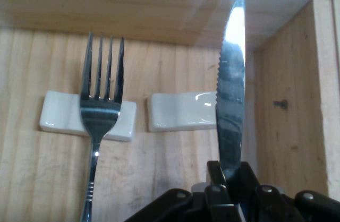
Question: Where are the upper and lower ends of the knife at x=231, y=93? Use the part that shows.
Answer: x=236, y=0 and x=228, y=180

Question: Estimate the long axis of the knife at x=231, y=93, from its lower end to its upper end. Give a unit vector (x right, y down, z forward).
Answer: x=0.01, y=-0.99, z=-0.13

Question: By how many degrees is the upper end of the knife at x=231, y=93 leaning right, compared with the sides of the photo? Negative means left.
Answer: 2

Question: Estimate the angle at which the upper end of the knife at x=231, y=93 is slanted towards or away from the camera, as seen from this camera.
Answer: 4° towards

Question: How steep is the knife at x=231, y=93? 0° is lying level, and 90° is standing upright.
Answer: 23°

